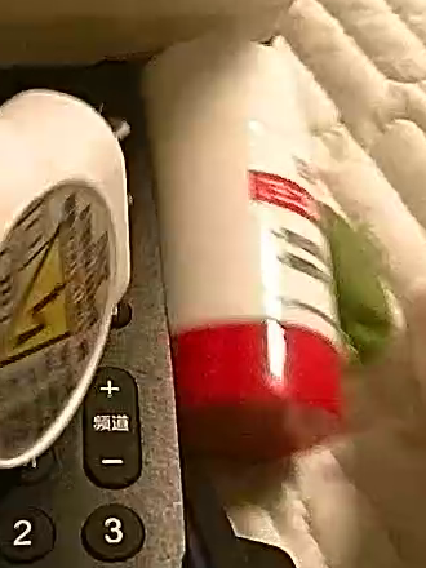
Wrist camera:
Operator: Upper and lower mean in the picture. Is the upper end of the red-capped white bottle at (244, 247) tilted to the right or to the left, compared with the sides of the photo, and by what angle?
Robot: 7 deg left
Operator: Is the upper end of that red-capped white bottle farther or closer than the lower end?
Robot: farther
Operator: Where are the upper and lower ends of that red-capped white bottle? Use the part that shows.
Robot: (213, 36) and (264, 460)
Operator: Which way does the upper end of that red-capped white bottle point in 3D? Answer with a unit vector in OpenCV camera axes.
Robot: x=-0.08, y=-0.87, z=0.48
